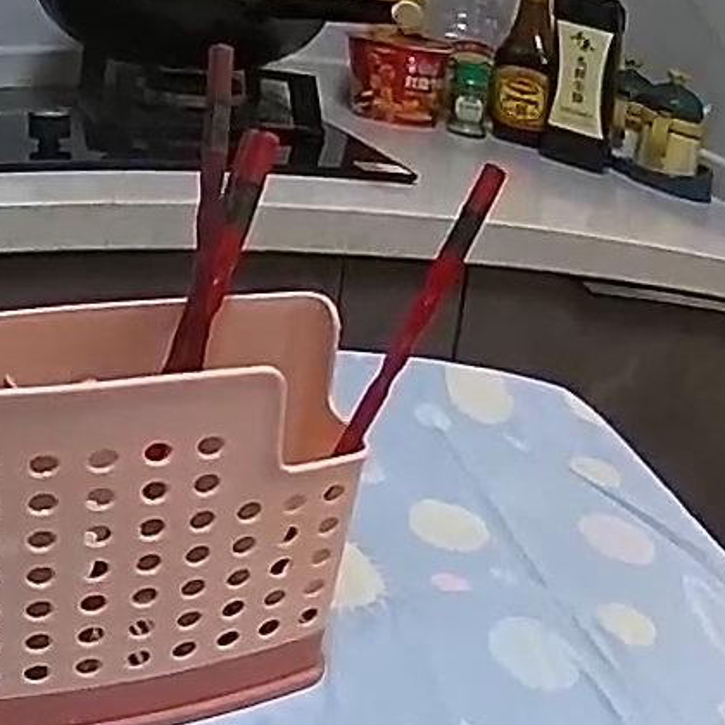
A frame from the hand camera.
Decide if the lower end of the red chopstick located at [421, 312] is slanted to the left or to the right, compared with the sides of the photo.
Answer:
To the left
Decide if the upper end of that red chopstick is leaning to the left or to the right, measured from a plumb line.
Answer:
To the right
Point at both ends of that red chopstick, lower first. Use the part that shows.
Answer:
[339, 458] and [499, 166]
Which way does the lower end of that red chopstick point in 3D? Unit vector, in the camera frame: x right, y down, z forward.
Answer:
x=-0.51, y=0.86, z=-0.02
